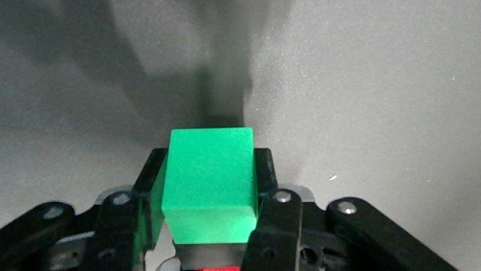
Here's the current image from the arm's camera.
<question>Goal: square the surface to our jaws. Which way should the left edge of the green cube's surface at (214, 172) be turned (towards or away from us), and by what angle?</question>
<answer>Turn it 1° away from us</answer>
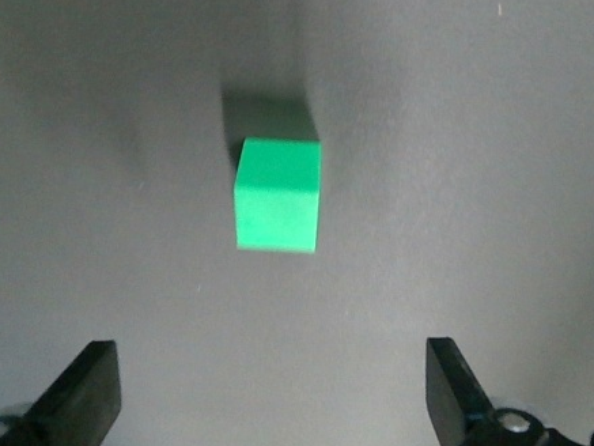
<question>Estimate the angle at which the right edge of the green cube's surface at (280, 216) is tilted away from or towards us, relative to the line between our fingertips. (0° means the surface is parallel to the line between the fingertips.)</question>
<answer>4° towards</answer>
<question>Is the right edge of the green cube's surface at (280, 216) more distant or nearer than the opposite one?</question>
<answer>Nearer</answer>
